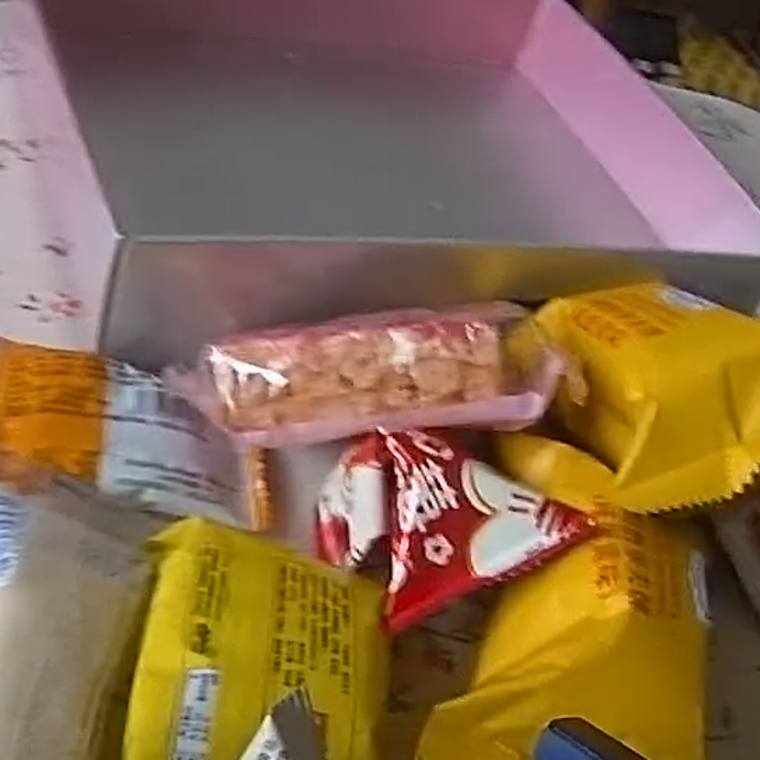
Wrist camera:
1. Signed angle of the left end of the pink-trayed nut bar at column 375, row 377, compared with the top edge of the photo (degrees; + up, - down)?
-6
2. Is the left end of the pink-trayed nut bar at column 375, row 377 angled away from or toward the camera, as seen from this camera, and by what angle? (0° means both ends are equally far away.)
1 degree away
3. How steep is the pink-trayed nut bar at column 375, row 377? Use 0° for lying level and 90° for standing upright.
23 degrees
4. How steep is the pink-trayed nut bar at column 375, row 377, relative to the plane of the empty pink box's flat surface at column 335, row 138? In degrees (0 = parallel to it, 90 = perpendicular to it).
24 degrees
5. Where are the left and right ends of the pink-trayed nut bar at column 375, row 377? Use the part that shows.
column 189, row 399 and column 562, row 358
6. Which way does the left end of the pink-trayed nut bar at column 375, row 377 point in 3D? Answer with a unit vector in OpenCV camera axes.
x=-0.99, y=0.11, z=0.02
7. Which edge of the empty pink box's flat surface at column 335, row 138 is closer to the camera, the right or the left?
left
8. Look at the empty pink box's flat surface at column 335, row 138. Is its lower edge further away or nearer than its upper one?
nearer
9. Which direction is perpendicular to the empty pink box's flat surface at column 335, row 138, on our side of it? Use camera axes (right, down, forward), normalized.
x=0.32, y=-0.67, z=-0.67
